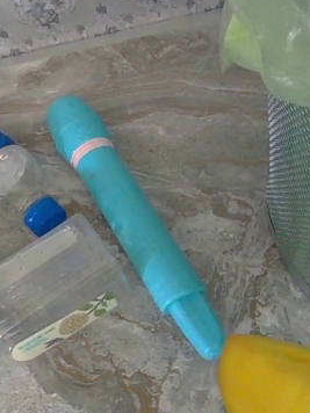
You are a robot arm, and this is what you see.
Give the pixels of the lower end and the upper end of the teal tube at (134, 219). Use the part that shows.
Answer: (217, 358) and (61, 97)
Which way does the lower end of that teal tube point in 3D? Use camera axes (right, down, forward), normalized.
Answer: x=0.47, y=0.77, z=-0.44
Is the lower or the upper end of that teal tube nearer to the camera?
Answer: lower
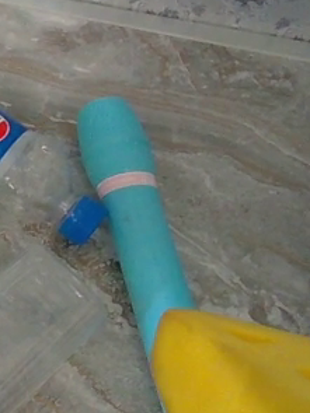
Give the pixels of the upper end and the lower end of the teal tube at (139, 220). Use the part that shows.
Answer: (102, 98) and (179, 357)
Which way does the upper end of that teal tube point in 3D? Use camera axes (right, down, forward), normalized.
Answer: x=-0.24, y=-0.92, z=0.30
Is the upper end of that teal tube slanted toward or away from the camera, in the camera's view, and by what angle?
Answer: away by 17°
